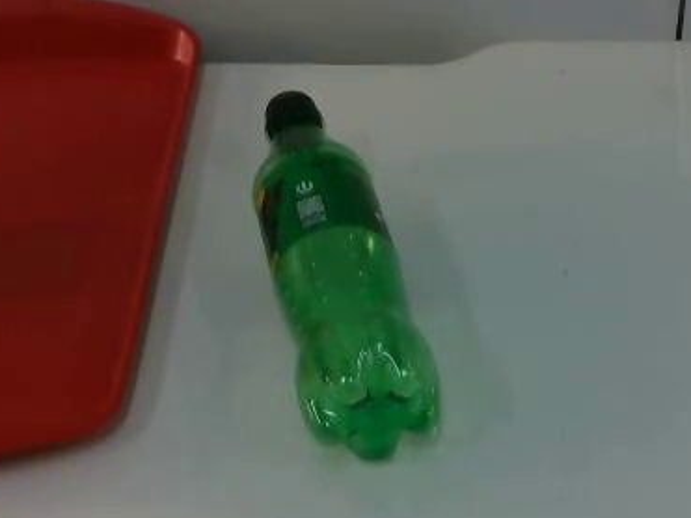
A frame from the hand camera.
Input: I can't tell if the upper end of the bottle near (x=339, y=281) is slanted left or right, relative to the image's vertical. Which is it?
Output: Left.
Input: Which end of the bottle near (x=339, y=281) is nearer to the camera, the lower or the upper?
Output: Lower.
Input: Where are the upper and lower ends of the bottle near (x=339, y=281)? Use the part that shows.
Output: (x=283, y=92) and (x=392, y=455)
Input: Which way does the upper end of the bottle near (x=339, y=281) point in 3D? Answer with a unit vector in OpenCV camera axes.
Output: [-0.21, -0.71, 0.67]
